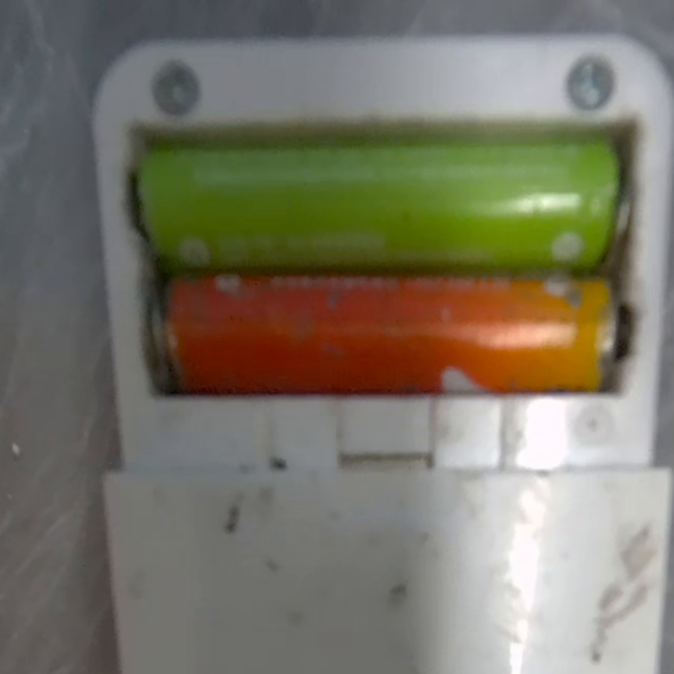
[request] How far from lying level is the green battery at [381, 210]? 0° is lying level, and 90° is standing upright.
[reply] 20 degrees
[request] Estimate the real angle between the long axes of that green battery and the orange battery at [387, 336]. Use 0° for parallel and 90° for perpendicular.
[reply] 1 degree
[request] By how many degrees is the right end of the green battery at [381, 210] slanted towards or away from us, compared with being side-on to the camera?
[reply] 5 degrees towards
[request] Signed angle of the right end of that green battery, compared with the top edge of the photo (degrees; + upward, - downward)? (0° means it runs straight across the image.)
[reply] 0
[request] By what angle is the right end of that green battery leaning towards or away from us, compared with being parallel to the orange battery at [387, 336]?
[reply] 1 degree towards
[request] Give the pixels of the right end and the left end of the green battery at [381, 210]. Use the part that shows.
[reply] [622, 210] and [138, 209]
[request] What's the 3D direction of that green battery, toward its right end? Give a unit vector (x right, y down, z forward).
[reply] (0.99, -0.01, -0.13)
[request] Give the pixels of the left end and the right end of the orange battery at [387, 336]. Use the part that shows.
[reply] [156, 338] and [617, 333]
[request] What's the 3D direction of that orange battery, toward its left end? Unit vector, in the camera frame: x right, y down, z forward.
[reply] (-0.99, 0.02, 0.12)
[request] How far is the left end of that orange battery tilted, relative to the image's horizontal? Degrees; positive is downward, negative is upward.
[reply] 1
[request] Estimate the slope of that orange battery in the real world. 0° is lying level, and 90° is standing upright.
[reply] 20 degrees
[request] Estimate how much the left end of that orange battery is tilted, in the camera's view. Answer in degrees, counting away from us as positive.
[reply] 4
